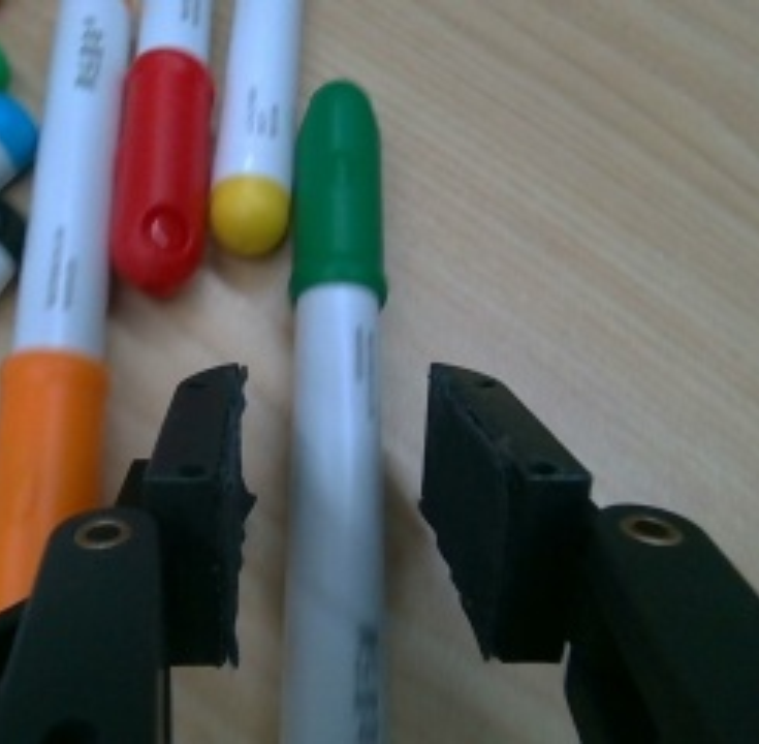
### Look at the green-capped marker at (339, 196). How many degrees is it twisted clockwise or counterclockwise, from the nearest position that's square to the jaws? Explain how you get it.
Ends: upper (340, 81); lower (338, 302)
Axis, lower to upper (right, down, forward): x=-0.01, y=-0.92, z=0.38
Fingers: x=-0.15, y=-0.29, z=0.94
Result: Clockwise by 3 degrees

